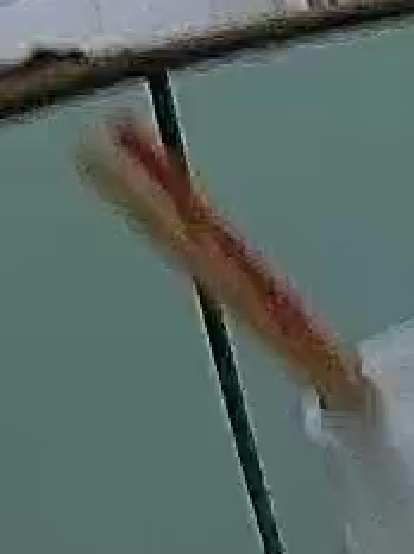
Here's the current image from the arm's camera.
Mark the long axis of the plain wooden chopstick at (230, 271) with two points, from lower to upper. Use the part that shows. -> (365, 414) and (95, 132)
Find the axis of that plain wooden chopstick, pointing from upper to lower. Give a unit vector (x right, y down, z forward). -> (0.65, 0.68, 0.34)
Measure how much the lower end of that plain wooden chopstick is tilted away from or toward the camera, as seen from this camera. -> Away from the camera by 21°
